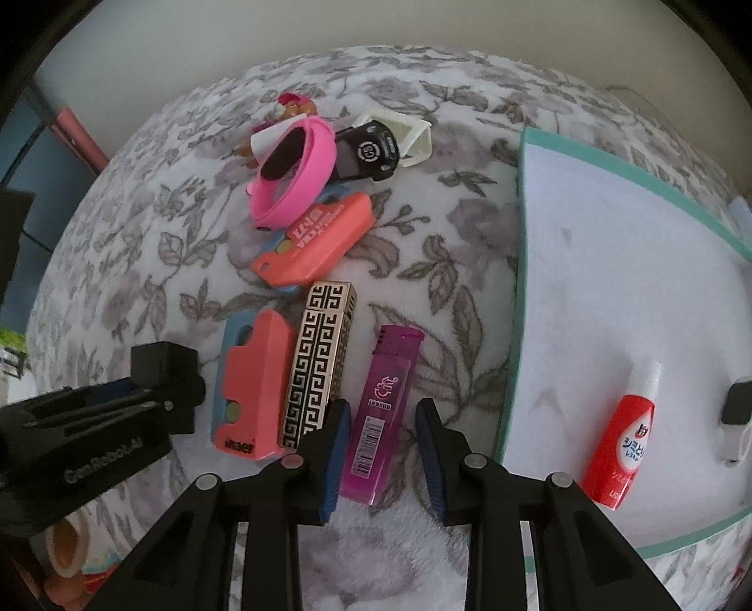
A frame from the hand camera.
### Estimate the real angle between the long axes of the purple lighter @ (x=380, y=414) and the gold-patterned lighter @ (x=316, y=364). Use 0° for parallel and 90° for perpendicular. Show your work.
Ends: upper (x=404, y=325); lower (x=355, y=502)
Axis, lower to upper (right, down, forward): [0.27, -0.89, 0.36]
Other ends: upper (x=338, y=279); lower (x=297, y=450)
Other axis, lower to upper: [0.20, -0.91, 0.35]
Result: 4 degrees.

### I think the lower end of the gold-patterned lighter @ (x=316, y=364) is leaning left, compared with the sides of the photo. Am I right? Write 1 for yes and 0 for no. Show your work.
Ends: lower (x=297, y=450); upper (x=338, y=279)
Result: 1

